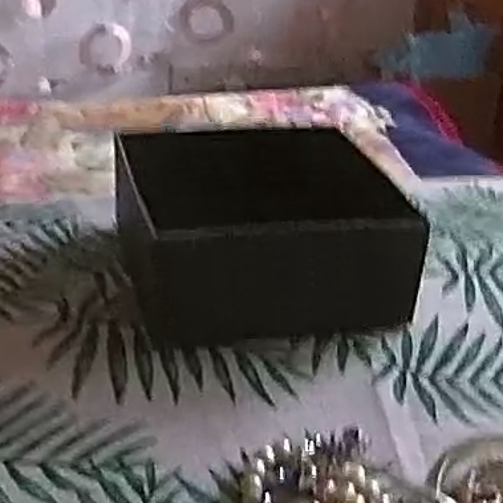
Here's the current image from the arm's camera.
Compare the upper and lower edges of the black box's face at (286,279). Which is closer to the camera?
Upper
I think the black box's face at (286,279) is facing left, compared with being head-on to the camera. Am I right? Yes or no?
No
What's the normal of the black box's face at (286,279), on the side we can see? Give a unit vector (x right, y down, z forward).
x=0.27, y=0.48, z=-0.84
